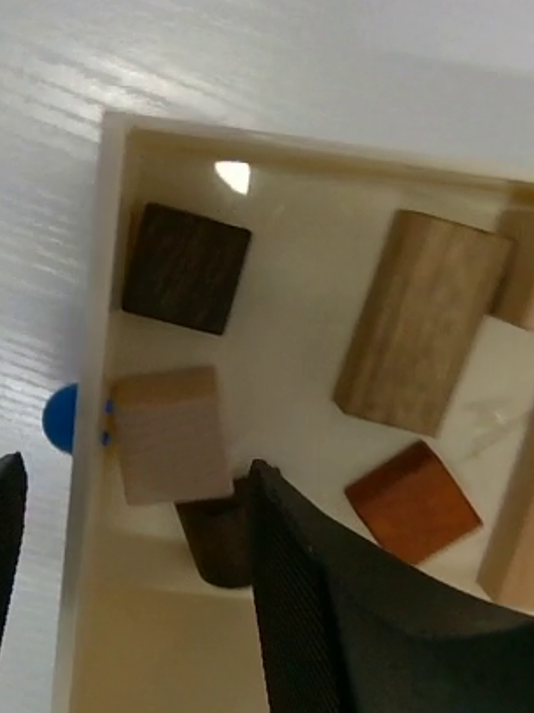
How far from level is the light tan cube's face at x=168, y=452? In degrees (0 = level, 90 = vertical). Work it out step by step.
Normal (right, down, forward): x=0.17, y=0.23, z=-0.96
Up: x=0.14, y=0.28, z=-0.95
Result: 3 degrees

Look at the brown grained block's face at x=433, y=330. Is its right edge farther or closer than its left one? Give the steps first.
Normal (right, down, forward): x=0.11, y=0.28, z=-0.96
Result: farther

